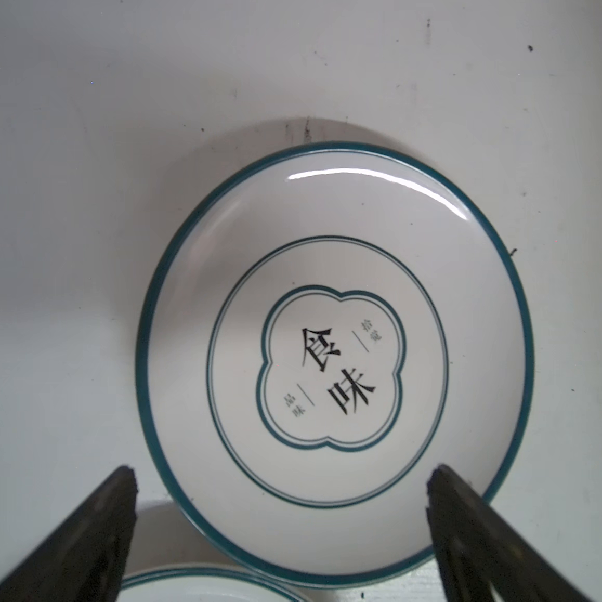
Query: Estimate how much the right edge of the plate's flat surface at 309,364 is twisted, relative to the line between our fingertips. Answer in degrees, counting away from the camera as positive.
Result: 8
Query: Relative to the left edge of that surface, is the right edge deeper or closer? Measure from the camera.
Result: deeper
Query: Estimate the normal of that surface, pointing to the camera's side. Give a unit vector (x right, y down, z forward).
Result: (0.21, 0.01, -0.98)
